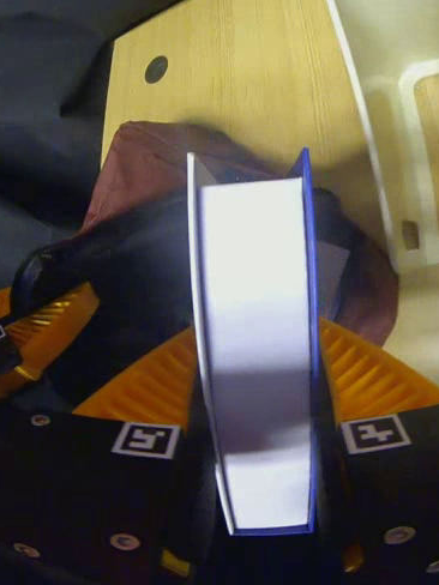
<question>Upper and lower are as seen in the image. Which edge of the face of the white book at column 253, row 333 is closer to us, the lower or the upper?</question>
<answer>the upper edge</answer>
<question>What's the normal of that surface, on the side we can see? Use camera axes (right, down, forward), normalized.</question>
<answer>x=-0.12, y=0.13, z=-0.98</answer>
